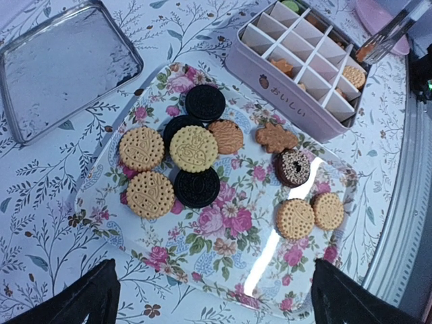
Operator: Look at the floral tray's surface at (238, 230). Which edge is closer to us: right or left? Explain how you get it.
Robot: Normal (right, down, forward): [0.21, -0.22, -0.95]
Result: the left edge
